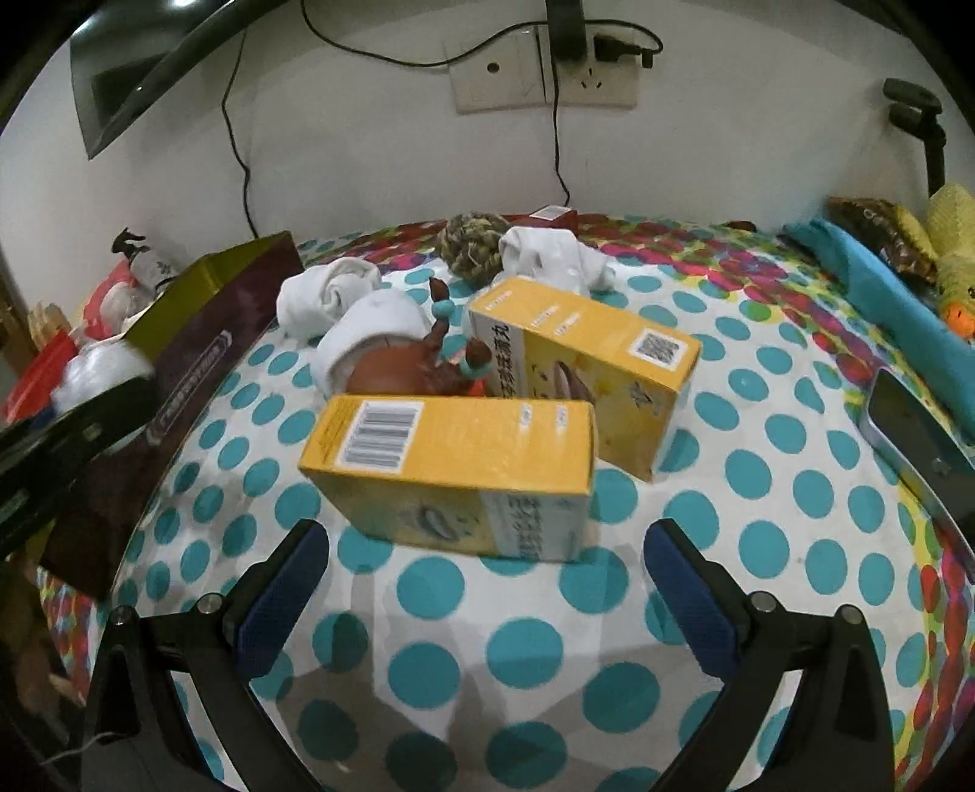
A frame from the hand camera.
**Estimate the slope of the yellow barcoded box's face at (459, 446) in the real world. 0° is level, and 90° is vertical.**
2 deg.

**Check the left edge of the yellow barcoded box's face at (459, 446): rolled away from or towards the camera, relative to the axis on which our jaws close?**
Away from the camera.

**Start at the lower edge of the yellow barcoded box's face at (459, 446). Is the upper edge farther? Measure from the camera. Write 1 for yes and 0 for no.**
1

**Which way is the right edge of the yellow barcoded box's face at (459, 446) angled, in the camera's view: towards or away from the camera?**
Towards the camera.

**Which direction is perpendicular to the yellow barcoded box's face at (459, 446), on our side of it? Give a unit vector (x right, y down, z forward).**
(-0.15, -0.66, -0.74)

